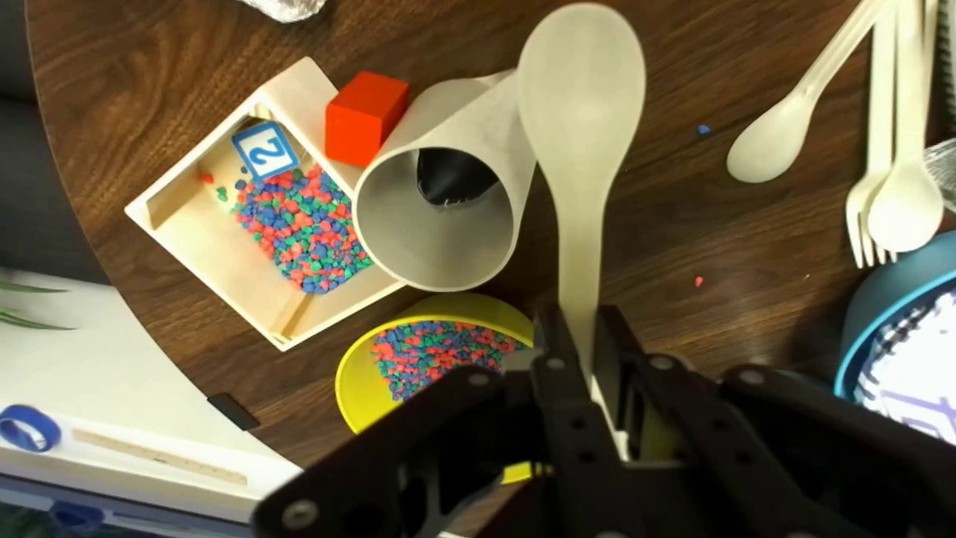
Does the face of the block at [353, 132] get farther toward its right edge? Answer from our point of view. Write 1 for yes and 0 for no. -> 0
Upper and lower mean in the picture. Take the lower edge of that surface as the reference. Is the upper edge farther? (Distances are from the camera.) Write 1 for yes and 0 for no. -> 0
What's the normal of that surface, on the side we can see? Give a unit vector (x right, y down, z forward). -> (-0.13, 0.56, -0.82)
